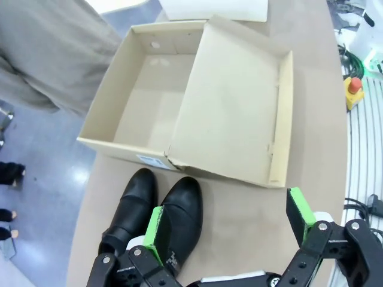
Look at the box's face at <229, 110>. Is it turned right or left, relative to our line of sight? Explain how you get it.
Normal (right, down, forward): [0.36, -0.20, -0.91]
Result: Right.
